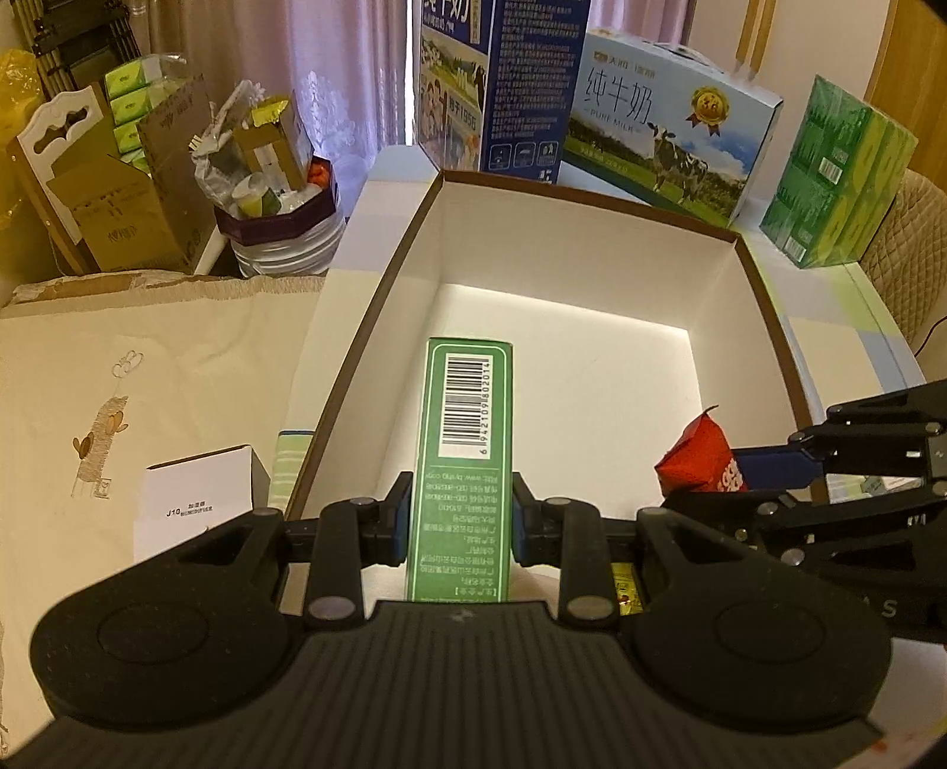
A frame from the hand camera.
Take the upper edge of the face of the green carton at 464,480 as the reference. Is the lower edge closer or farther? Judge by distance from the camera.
Closer
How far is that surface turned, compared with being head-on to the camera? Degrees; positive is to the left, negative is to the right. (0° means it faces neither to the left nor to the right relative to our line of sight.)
-2
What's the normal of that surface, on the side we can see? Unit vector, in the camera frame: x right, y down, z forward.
[0.06, -0.42, -0.90]
